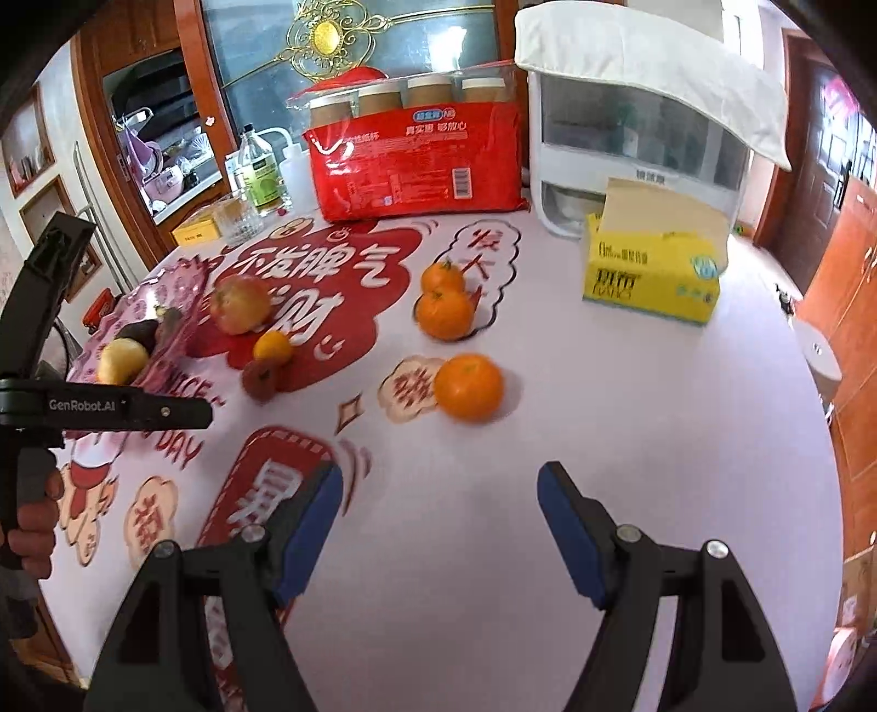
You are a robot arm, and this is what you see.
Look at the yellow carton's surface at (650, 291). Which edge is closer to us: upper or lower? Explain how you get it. Normal (right, down, forward): (-0.31, 0.72, -0.62)
Result: the upper edge
